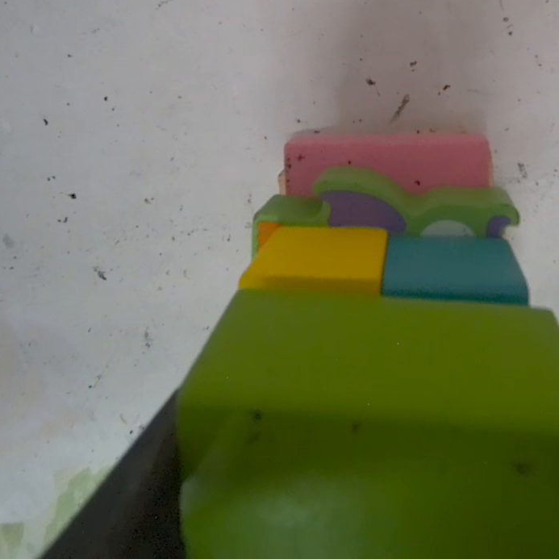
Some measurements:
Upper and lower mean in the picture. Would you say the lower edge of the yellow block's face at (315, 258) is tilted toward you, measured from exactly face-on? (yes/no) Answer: yes
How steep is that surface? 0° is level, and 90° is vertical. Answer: 85°
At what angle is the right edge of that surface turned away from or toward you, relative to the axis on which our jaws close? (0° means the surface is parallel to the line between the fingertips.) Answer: toward me by 1°
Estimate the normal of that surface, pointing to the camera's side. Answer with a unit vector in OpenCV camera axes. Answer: x=-0.08, y=-0.89, z=-0.46
